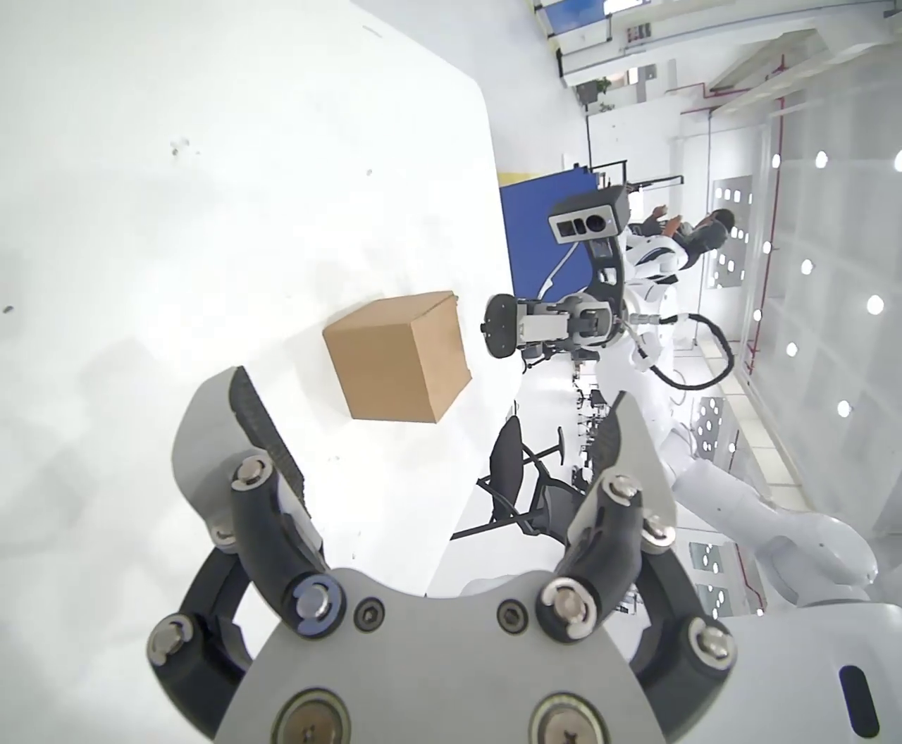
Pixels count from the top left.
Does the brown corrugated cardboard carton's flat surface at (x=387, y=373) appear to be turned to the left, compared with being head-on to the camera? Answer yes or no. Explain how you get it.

Normal (right, down, forward): x=-0.34, y=0.41, z=-0.85
Result: Yes

